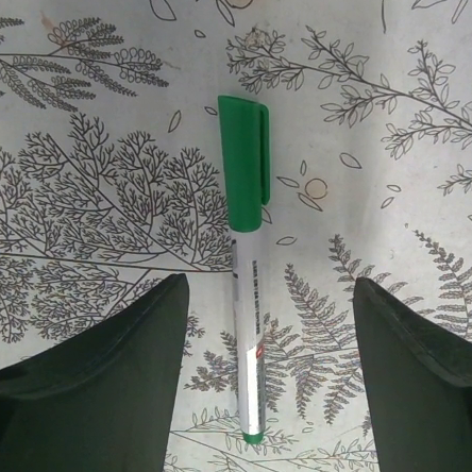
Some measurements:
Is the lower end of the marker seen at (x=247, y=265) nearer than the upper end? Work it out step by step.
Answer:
Ends: lower (x=251, y=444); upper (x=244, y=96)
Axis, upper to lower (right, down, forward): (0.03, 0.88, 0.47)
Result: No.
